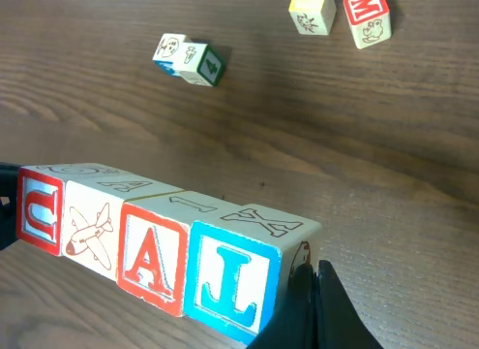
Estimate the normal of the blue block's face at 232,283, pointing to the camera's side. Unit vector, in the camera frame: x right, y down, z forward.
x=-0.54, y=0.04, z=-0.84

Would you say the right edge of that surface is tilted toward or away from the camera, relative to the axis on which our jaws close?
Toward the camera.

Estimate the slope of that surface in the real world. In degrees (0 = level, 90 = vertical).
17 degrees.

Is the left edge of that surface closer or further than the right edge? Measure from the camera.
Further.

